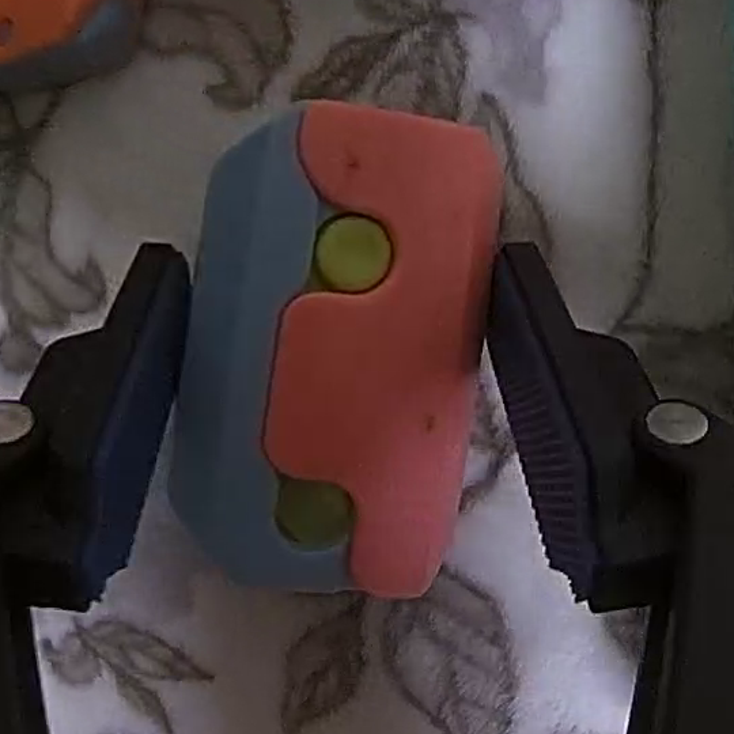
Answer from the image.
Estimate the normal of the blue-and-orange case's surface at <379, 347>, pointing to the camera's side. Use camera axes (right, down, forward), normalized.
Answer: x=0.16, y=0.07, z=-0.98
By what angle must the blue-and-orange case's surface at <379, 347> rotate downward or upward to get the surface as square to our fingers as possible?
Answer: Turn it 33 deg down
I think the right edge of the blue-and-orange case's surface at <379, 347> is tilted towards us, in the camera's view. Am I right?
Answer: Nope
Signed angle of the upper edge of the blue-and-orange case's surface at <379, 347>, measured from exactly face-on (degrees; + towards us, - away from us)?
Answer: 3
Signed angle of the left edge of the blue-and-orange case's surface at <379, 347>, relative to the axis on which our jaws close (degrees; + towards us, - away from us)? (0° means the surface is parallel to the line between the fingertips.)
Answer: 6
